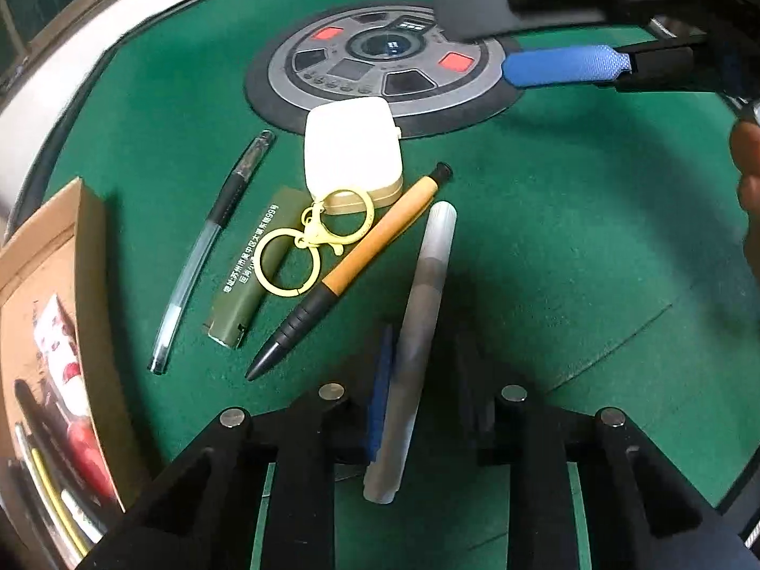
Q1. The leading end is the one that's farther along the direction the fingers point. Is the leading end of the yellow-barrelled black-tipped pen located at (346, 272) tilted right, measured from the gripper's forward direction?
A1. yes

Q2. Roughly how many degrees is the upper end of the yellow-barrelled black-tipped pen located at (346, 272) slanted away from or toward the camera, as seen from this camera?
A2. away by 10 degrees

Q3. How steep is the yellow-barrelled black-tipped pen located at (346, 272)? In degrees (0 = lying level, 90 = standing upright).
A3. 2 degrees

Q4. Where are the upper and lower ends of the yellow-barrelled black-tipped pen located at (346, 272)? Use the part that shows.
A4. (448, 166) and (247, 380)

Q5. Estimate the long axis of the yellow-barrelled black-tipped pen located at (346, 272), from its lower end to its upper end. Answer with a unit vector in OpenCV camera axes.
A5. x=0.66, y=-0.73, z=0.18

